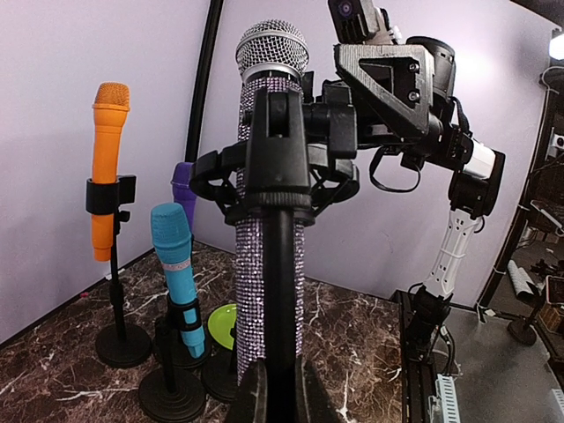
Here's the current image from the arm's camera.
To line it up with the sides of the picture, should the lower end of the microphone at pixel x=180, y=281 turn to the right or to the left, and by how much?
Turn it left by 13°
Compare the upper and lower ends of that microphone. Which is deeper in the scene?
Lower
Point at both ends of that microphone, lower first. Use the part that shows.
x=200, y=357 and x=165, y=203
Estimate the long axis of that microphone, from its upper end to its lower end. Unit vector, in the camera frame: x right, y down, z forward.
[0.01, 0.92, 0.40]
